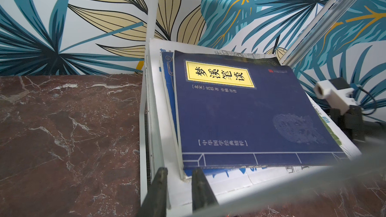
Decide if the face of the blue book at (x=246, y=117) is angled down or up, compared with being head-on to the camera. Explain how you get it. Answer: Normal (right, down, forward): (0.30, -0.49, -0.82)
Result: Up
